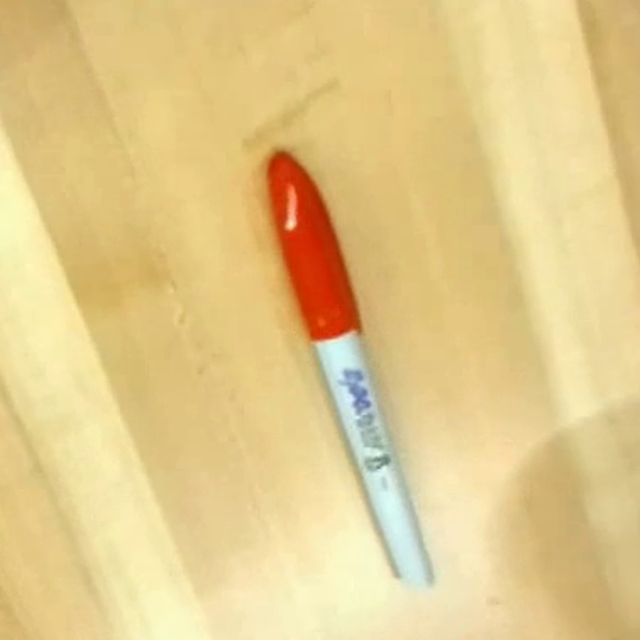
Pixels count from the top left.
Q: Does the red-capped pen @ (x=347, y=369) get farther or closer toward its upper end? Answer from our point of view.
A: Closer
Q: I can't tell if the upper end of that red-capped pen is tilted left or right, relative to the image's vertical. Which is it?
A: Left
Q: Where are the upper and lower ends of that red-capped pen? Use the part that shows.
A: (x=281, y=151) and (x=414, y=589)
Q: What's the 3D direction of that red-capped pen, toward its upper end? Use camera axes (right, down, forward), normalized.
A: (-0.28, -0.89, -0.36)
